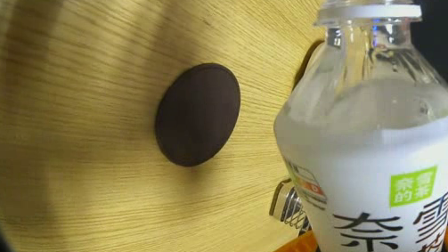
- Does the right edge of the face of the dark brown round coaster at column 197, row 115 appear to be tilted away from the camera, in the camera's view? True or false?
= true
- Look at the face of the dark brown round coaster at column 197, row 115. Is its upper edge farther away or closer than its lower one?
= closer
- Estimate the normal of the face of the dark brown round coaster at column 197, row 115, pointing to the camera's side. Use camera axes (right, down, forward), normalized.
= x=0.69, y=0.33, z=-0.64
